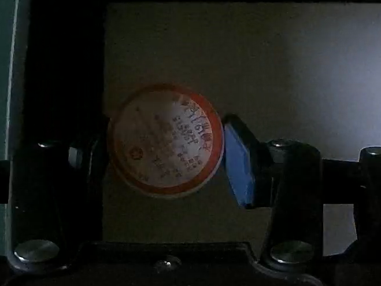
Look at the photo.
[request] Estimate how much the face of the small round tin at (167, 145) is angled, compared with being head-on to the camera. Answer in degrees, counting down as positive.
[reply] -5
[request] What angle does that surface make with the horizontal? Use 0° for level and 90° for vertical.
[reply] 4 degrees
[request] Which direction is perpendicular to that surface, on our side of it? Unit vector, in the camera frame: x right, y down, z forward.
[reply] x=0.04, y=-0.10, z=-0.99
